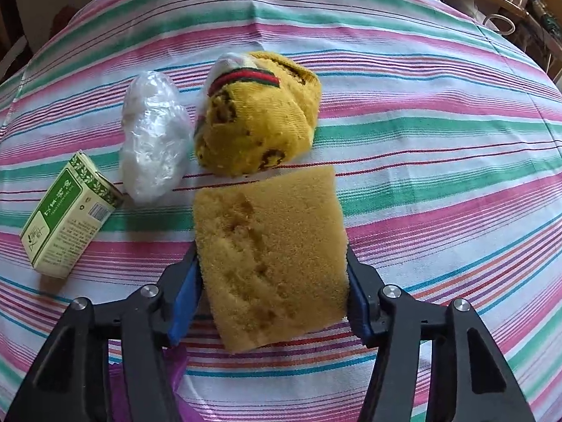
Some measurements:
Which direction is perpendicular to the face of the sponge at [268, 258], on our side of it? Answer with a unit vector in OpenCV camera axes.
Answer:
(-0.06, -0.16, -0.99)
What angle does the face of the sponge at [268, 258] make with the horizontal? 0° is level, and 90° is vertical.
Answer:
9°
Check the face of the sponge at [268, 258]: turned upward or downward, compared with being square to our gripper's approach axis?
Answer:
up
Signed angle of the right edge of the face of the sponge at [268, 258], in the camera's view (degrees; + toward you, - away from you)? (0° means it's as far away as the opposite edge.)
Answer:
6
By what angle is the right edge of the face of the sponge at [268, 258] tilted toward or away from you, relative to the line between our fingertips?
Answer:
6° toward
